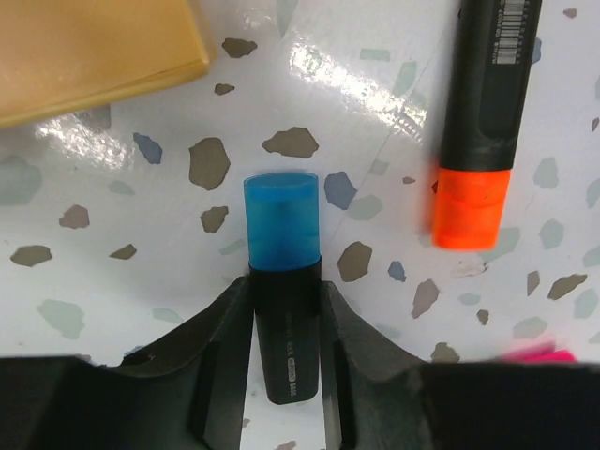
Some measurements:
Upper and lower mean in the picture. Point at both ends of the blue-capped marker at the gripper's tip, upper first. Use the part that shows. x=280, y=173 and x=292, y=403
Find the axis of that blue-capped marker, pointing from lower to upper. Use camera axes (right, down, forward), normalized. x=-0.03, y=-0.92, z=-0.39
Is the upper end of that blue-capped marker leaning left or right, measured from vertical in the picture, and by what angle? left by 3°
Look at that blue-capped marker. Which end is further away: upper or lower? lower
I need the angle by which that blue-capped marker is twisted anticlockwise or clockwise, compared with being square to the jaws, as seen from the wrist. anticlockwise by 2°
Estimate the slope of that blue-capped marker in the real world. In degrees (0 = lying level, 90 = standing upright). 0°
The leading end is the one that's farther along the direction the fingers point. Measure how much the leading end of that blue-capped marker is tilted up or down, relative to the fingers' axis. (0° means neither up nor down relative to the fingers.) up by 65°
